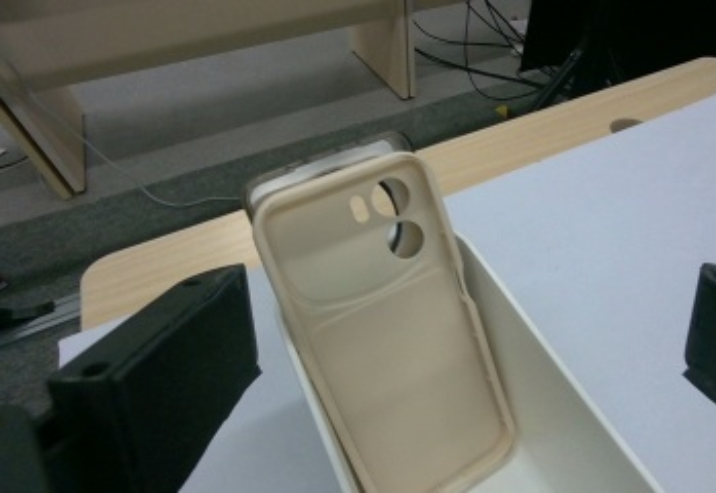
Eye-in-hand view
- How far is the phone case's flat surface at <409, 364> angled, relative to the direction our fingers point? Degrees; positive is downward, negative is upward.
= -13
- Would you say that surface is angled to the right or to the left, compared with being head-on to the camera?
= right
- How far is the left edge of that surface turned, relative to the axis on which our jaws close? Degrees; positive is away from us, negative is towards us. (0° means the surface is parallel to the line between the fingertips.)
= -23
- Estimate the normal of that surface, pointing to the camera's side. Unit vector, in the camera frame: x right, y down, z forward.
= (0.23, 0.07, -0.97)
